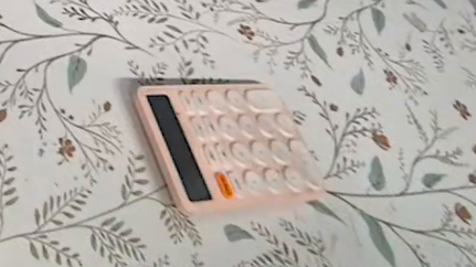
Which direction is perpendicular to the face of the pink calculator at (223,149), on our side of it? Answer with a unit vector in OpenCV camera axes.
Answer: [0.63, -0.46, -0.63]
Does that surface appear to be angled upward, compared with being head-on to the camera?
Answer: Yes.
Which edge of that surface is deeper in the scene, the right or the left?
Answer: Right.
